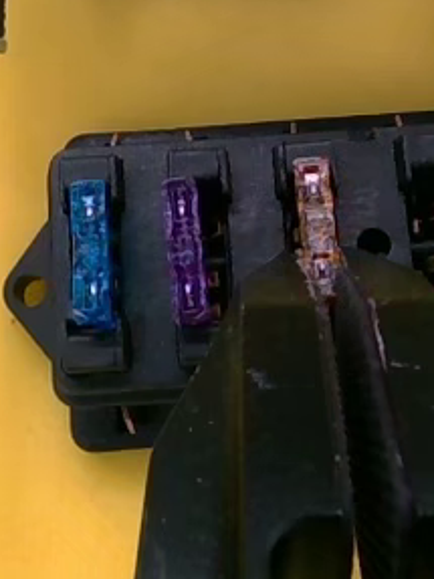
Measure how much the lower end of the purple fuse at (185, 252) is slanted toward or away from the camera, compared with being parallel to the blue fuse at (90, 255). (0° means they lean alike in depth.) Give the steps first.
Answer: Ends: lower (193, 326); upper (178, 178)
Axis, upper to lower (right, down, forward): [0.11, 0.98, -0.18]
Other ends: lower (92, 330); upper (88, 180)
Other axis, upper to lower: [0.08, 0.97, -0.23]
Result: Away from the camera by 3 degrees
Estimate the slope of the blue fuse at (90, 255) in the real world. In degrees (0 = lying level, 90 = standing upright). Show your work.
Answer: Ends: upper (88, 180); lower (92, 330)
Axis, lower to upper (right, down, forward): [-0.08, -0.97, 0.23]
Up: [0.00, -0.15, -0.99]
Result: 5 degrees
